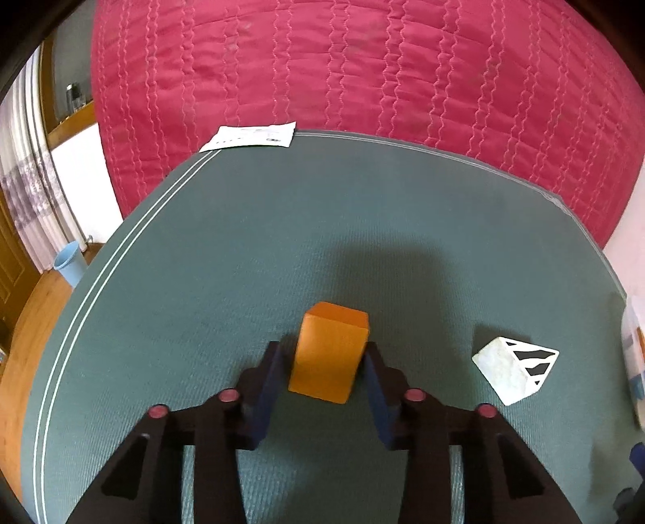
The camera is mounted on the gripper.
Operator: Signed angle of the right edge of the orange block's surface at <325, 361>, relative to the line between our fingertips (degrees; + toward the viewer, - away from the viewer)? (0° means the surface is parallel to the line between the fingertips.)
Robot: 8
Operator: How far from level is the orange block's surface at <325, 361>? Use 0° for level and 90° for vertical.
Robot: 46 degrees
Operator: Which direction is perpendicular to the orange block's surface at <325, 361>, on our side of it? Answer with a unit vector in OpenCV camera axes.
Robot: [-0.14, 0.01, -0.99]
